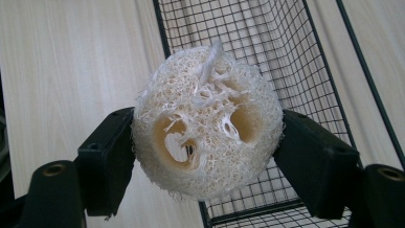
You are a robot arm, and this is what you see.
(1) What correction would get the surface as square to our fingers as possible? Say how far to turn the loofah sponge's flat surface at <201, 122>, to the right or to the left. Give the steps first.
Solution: Normal (right, down, forward): (0.16, 0.02, -0.99)
Fingers: (-0.09, -0.34, 0.94)
Result: Turn it 4° left.
